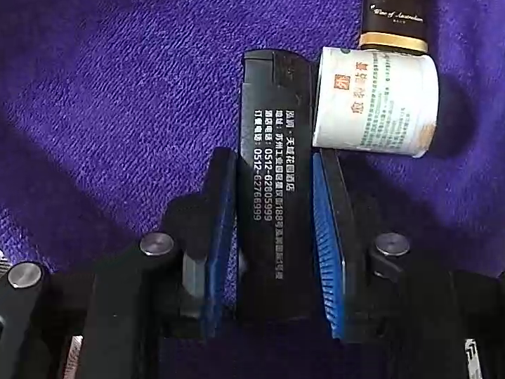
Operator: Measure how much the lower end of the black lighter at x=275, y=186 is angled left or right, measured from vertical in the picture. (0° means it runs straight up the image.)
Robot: Right by 2°
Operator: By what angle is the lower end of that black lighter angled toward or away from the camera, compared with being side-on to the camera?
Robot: Toward by 4°
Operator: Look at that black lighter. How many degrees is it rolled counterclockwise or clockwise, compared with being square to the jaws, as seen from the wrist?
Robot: Counterclockwise by 3°
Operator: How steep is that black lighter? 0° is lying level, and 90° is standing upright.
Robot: 1°
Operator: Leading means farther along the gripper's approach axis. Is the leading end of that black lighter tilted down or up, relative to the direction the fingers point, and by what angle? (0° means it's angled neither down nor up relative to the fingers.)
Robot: Up by 54°
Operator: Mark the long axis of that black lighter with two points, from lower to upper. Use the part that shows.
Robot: x=280, y=321 and x=270, y=49
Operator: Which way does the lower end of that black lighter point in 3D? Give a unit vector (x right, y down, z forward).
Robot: [0.03, 1.00, -0.06]
